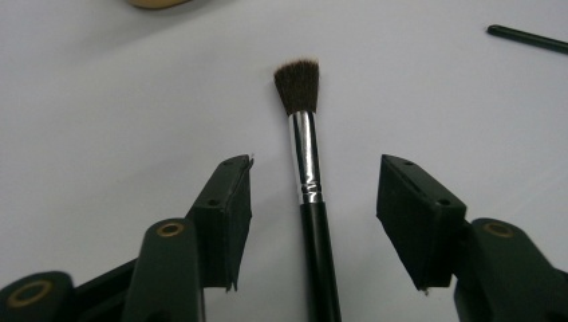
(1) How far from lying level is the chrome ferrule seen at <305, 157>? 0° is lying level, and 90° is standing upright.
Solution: 1°
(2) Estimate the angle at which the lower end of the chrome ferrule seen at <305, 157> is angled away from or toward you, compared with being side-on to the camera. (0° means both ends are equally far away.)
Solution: toward me by 21°
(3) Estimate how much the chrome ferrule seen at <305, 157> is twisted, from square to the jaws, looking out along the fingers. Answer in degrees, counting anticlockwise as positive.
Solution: 6
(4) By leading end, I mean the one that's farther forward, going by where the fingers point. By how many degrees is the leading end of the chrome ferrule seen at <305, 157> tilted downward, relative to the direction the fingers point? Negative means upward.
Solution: -52
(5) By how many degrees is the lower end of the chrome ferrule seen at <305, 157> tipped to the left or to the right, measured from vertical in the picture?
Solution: to the right by 7°
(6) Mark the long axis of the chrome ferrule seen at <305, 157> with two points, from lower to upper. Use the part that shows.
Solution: <311, 202> and <300, 111>
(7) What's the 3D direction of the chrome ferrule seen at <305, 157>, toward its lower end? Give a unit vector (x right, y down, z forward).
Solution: [0.08, 0.94, -0.34]
